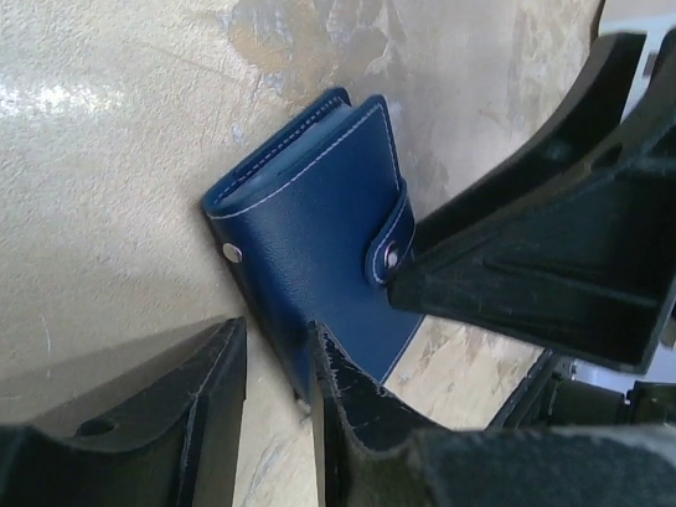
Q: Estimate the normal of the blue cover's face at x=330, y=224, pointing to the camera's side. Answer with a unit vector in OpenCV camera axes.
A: [0.76, 0.17, -0.63]
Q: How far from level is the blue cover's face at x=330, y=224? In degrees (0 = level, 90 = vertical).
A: 3 degrees.
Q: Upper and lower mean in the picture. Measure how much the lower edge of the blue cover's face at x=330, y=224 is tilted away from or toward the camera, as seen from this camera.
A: Away from the camera by 11 degrees.
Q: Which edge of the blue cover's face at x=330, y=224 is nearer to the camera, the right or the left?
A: The left edge.
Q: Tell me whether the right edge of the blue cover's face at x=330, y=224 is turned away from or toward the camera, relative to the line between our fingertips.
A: Away from the camera.
